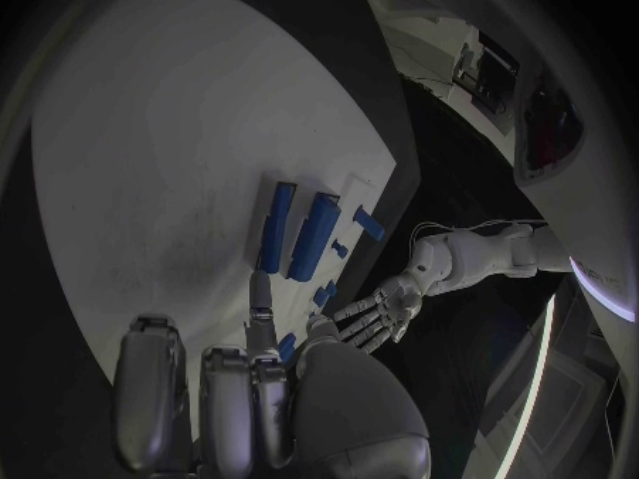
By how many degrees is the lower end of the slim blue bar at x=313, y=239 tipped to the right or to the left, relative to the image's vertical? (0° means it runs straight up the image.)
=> Left by 23°
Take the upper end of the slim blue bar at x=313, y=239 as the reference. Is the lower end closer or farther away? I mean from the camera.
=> Farther away
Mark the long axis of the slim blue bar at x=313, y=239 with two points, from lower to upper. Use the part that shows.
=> x=296, y=281 and x=332, y=197
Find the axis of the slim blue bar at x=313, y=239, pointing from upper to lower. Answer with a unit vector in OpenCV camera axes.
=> x=-0.46, y=0.84, z=0.30
